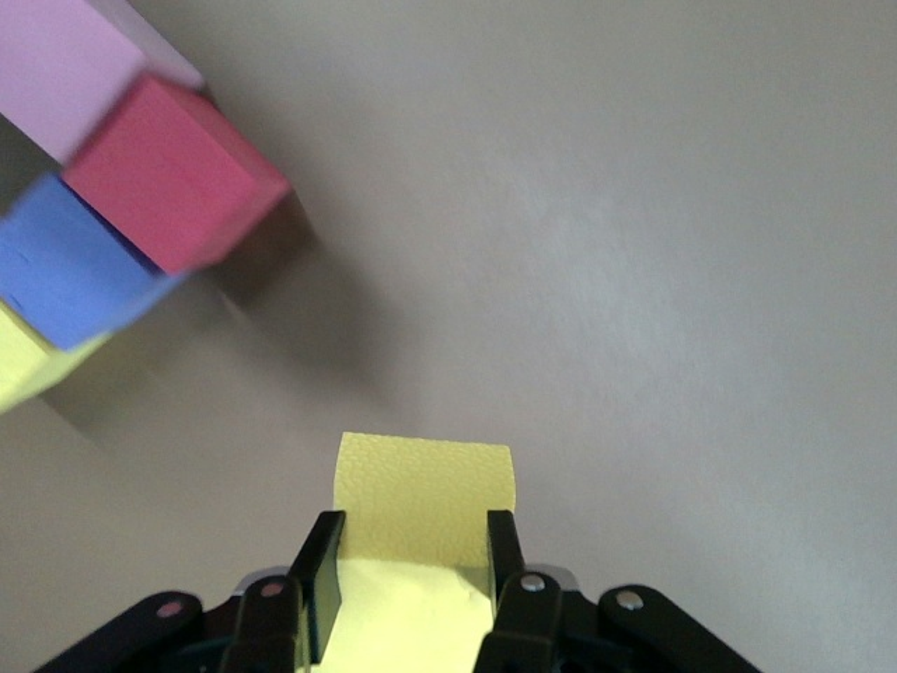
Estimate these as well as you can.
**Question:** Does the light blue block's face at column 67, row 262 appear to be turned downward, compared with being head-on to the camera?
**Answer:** Yes

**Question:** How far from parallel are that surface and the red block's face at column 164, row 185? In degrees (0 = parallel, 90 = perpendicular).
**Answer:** 1°

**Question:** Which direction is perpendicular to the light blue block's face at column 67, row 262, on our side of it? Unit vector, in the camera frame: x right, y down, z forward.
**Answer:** (0.05, 0.28, -0.96)

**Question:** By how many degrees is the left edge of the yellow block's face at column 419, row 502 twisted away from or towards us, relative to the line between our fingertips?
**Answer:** 7° towards

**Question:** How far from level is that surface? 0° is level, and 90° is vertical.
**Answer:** 74°

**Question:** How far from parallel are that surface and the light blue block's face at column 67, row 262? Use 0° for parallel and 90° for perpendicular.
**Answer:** 74°

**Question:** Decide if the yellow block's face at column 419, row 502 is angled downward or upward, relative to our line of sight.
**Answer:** Up

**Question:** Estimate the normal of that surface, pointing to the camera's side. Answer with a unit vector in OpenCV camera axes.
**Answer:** (0.11, -0.85, -0.52)

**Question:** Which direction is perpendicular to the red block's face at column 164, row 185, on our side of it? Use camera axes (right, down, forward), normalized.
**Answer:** (0.07, 0.28, -0.96)

